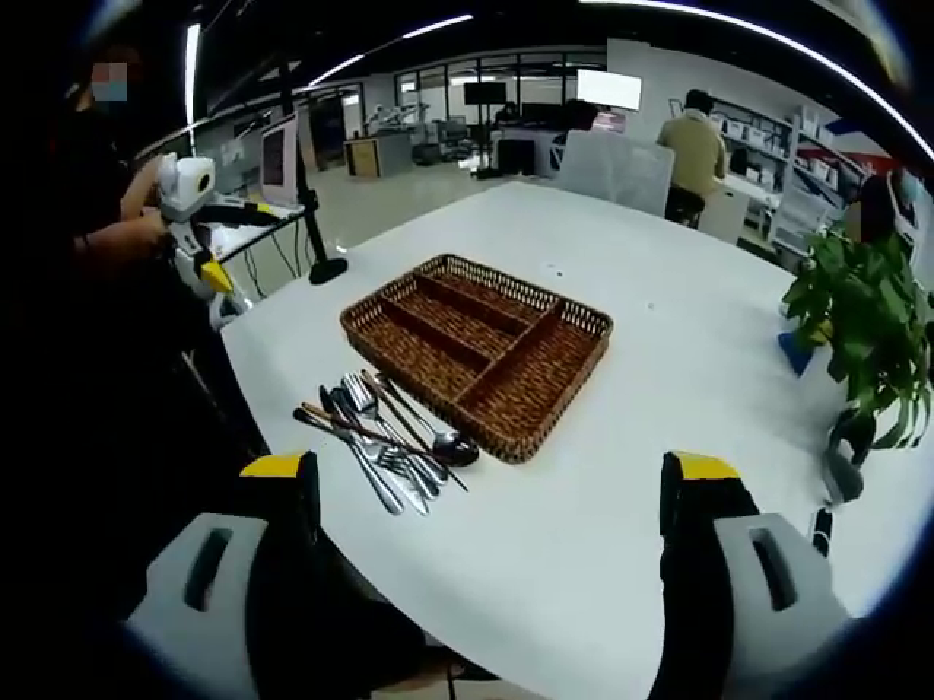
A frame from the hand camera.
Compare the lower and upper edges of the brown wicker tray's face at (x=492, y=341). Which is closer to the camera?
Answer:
Lower.
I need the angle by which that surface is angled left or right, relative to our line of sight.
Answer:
1 degree left.
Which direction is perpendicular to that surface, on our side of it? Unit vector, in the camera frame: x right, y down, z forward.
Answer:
x=-0.07, y=-0.69, z=-0.72
